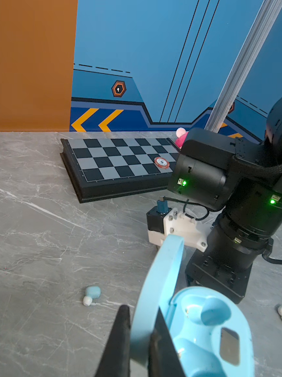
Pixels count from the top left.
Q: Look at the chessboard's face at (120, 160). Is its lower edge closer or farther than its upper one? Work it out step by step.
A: Normal (right, down, forward): (0.27, -0.75, -0.61)
Result: Closer
